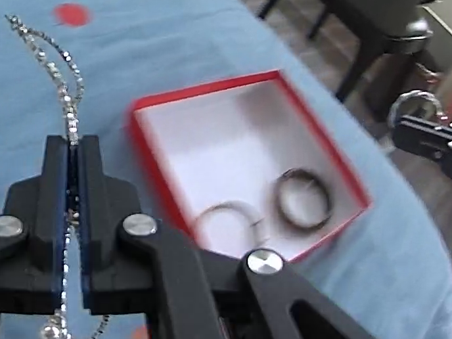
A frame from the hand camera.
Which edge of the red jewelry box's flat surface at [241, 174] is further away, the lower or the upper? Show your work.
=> Normal (right, down, forward): x=0.40, y=-0.50, z=-0.77
Result: upper
